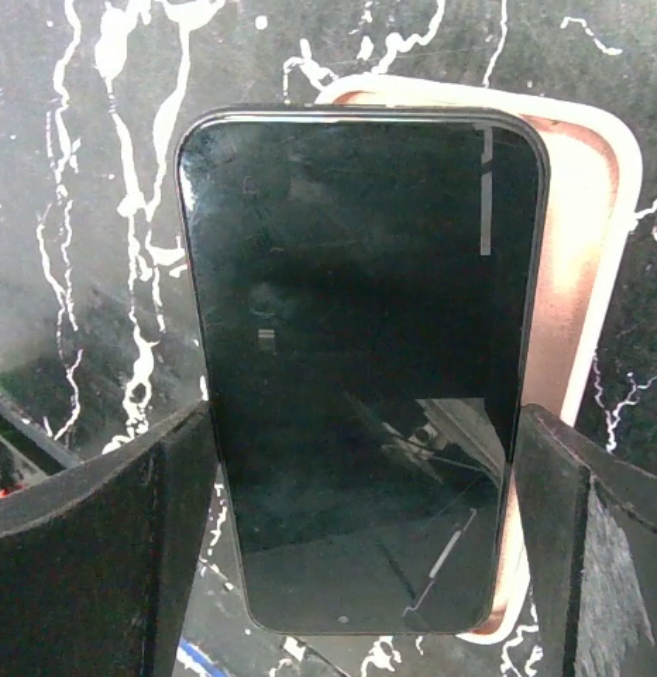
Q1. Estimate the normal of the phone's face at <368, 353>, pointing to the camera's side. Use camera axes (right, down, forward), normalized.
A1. [-0.07, 0.43, -0.90]

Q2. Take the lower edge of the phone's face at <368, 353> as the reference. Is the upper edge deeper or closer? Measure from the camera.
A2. Closer.

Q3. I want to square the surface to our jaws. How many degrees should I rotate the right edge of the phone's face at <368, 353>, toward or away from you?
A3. Turn it 1 deg toward me.

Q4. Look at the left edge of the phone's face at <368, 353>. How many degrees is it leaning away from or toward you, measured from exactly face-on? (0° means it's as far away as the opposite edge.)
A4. 1 deg away.

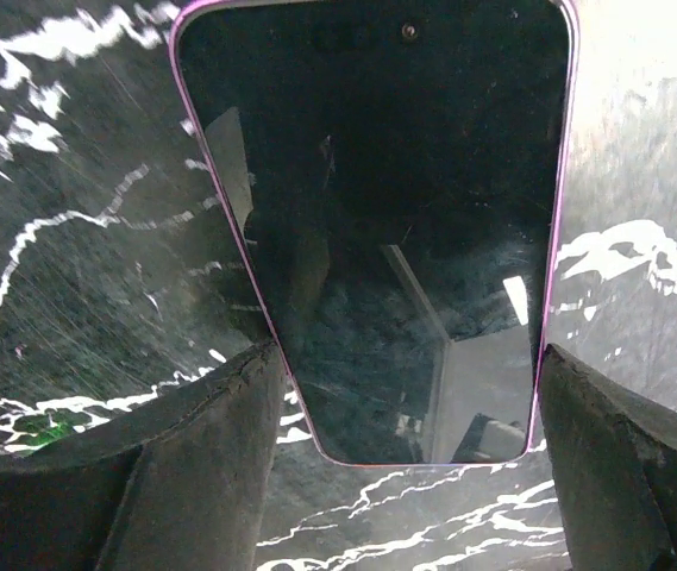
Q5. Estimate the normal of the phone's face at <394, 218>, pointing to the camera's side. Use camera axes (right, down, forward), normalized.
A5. [-0.11, 0.65, -0.75]

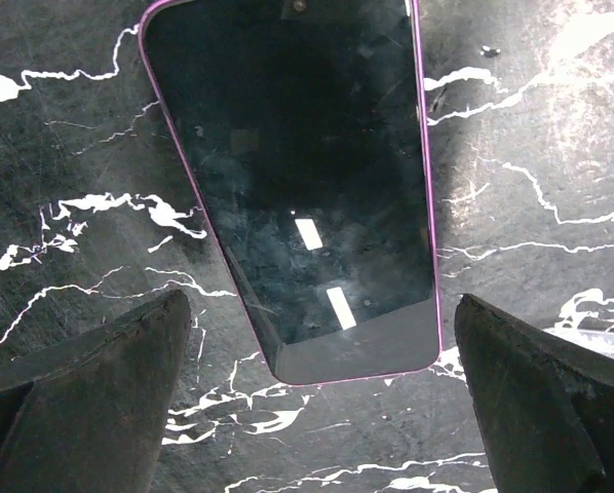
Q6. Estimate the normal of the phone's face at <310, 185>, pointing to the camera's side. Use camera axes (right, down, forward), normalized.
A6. [-0.04, 0.55, -0.84]

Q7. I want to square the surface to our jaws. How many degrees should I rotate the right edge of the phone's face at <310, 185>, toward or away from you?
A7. 0 deg.

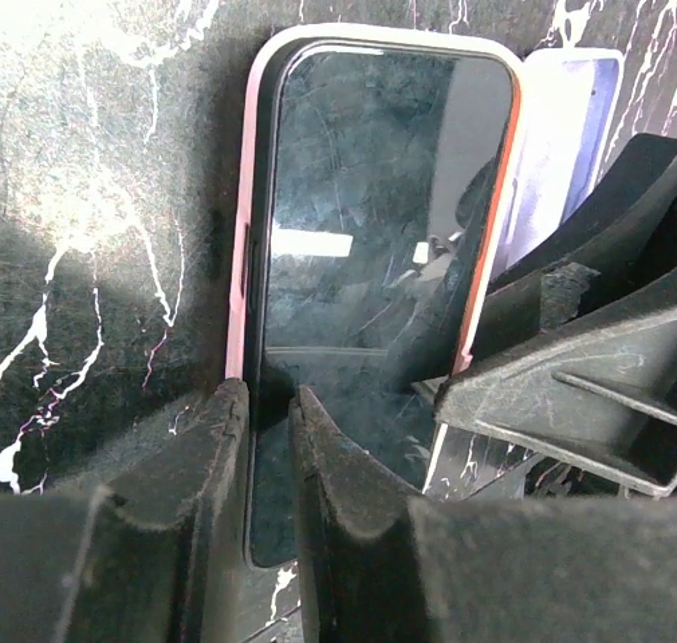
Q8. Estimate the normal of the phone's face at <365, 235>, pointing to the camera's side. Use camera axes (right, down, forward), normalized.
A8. [0.52, 0.43, -0.74]

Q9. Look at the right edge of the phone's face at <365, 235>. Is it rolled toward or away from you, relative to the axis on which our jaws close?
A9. Away.

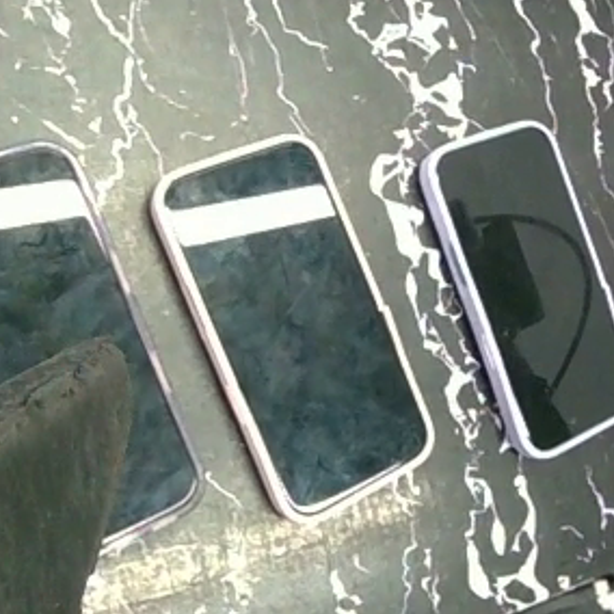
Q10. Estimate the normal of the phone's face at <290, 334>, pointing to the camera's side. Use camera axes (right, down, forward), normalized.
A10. [0.36, -0.09, -0.93]

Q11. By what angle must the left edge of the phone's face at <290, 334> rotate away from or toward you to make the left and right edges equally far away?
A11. Turn it 20 deg away from me.

